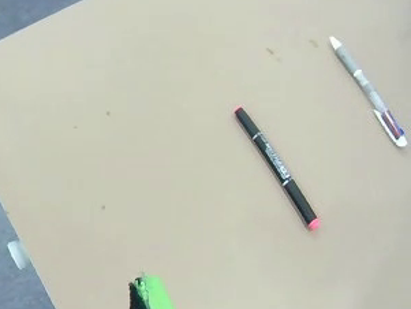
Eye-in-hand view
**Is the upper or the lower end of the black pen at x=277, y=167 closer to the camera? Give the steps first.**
Ends: upper x=237, y=108; lower x=315, y=228
Axis, lower to upper (right, down, forward): (-0.52, -0.78, 0.34)
Result: Lower

